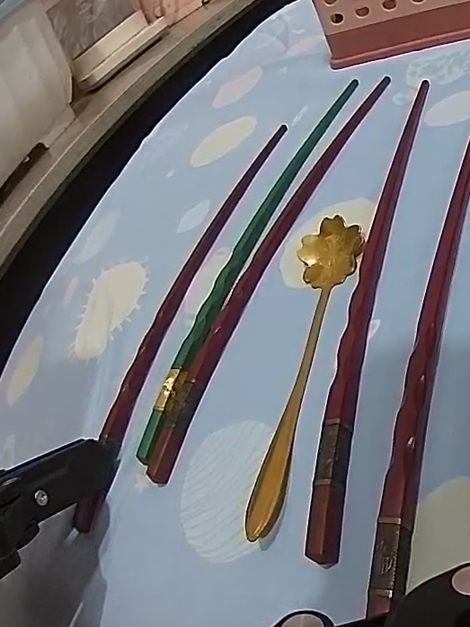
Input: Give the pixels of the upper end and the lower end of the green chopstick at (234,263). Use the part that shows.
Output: (358,81) and (141,462)
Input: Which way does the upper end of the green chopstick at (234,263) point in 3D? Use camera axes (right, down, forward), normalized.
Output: (0.43, -0.79, 0.44)
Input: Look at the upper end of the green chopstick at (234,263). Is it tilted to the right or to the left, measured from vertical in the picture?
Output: Right.
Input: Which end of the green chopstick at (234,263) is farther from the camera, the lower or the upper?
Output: The upper end.
